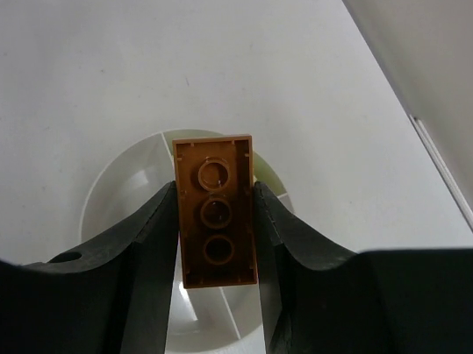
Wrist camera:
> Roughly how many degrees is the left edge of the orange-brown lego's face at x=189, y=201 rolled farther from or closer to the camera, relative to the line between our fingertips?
closer by 5°
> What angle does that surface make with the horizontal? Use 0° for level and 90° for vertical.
28°
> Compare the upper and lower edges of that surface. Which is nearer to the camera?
upper
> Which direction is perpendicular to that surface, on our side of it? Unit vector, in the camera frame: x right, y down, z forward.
[0.10, 0.15, -0.98]
